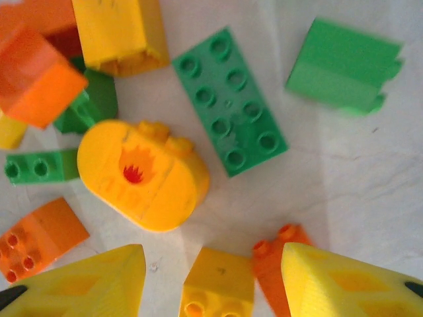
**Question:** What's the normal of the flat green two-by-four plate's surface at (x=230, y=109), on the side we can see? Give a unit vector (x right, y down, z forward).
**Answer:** [-0.19, 0.12, -0.97]

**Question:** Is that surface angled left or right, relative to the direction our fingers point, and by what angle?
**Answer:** 12° left

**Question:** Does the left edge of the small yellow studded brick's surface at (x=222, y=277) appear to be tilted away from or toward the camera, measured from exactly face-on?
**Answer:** toward

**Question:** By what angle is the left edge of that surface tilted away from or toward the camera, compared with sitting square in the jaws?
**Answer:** 8° toward

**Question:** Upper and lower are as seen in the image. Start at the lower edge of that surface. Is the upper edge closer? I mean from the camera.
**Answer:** no

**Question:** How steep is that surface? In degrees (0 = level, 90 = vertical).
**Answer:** 89°

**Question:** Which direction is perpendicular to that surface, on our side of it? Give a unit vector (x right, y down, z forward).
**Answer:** [0.13, -0.98, -0.14]

